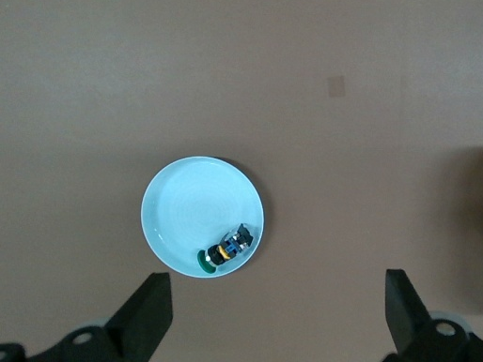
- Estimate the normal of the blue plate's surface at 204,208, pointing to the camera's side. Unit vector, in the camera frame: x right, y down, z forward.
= (-0.21, 0.19, -0.96)
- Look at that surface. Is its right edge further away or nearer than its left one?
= nearer
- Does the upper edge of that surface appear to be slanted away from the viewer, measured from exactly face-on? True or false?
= false
